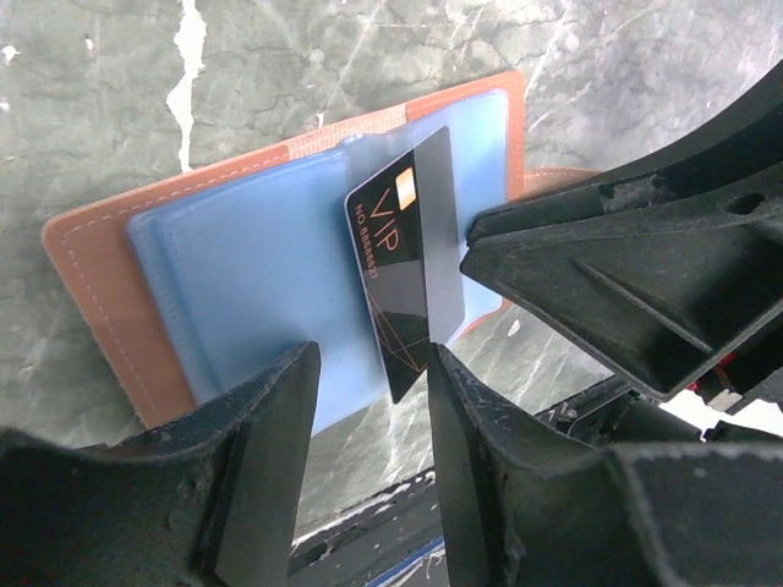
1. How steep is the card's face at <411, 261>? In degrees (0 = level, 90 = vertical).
11 degrees
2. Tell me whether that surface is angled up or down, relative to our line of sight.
down
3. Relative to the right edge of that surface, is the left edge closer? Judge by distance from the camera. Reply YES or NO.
YES
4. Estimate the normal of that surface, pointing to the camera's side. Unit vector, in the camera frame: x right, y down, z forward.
[0.78, 0.27, -0.56]
